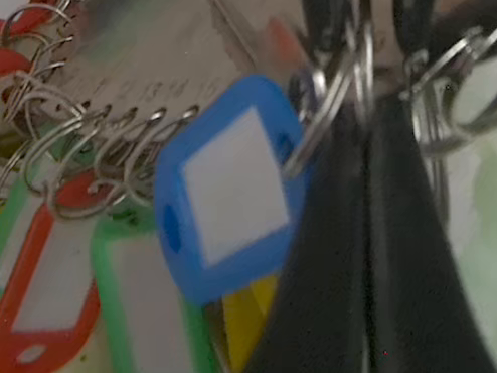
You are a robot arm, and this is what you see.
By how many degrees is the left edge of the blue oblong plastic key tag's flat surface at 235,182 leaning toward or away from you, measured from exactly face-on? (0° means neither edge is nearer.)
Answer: 39 degrees away
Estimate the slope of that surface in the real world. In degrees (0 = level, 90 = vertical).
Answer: 33 degrees
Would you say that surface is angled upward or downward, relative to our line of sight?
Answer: down
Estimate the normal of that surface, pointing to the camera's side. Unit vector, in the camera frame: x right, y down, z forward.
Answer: (-0.59, 0.28, -0.76)
